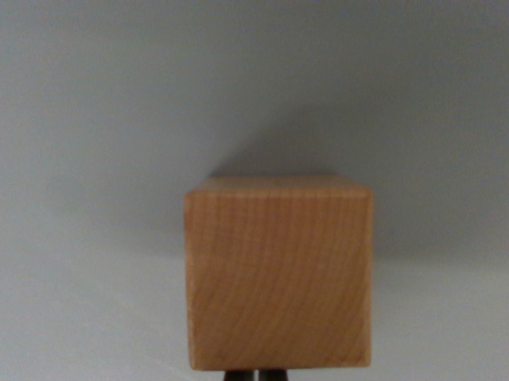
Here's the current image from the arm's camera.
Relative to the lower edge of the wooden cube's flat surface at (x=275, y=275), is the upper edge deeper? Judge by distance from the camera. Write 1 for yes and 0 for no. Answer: 0
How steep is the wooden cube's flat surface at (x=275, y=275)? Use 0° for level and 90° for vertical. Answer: 2 deg.
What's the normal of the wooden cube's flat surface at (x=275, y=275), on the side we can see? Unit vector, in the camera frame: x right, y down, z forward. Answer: x=-0.03, y=0.13, z=-0.99
